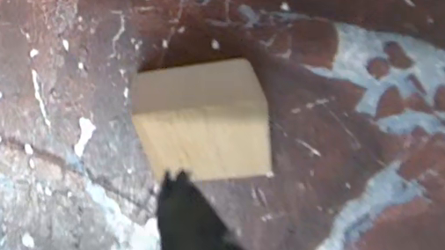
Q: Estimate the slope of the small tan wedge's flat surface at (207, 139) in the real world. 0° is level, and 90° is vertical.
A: 44 degrees
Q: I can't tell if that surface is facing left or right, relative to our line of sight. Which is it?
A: Right
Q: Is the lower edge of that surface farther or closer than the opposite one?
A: Farther
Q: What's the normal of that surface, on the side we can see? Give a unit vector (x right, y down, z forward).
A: [0.16, 0.90, -0.40]
